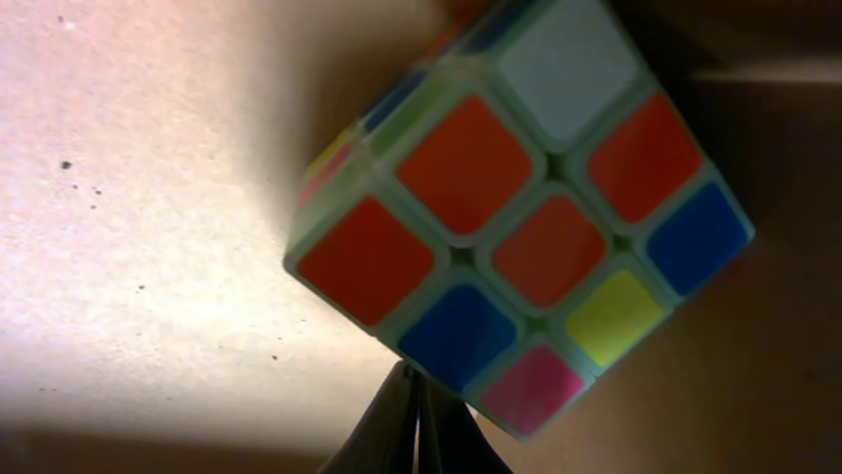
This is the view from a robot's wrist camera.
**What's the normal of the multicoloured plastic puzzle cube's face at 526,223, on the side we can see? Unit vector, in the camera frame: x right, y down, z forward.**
x=0.07, y=0.31, z=-0.95

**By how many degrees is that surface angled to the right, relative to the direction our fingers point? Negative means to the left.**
4

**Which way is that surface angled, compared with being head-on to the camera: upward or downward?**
Down.

